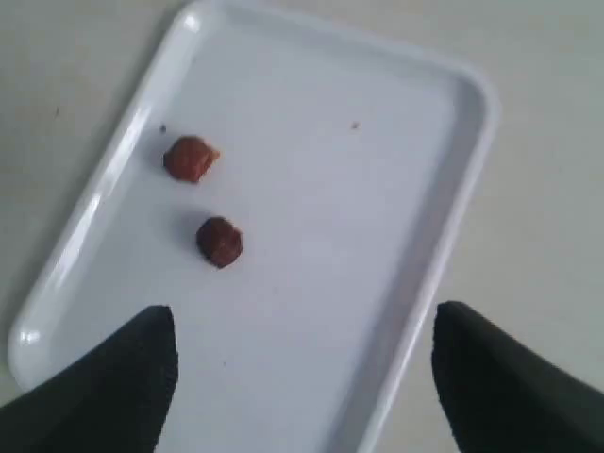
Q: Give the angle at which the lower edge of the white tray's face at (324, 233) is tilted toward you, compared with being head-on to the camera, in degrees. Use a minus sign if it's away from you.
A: 9
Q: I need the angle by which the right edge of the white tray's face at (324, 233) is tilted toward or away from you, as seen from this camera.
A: Toward by 5 deg
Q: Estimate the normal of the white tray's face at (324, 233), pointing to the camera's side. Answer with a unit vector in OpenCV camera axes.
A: x=-0.13, y=-0.17, z=-0.98
